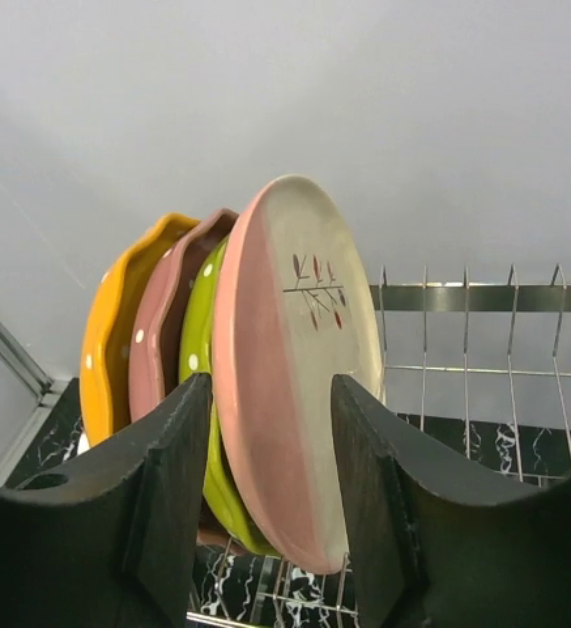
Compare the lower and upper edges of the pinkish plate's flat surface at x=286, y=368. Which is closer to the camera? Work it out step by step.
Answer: Normal (right, down, forward): x=0.90, y=-0.14, z=-0.42
Result: the lower edge
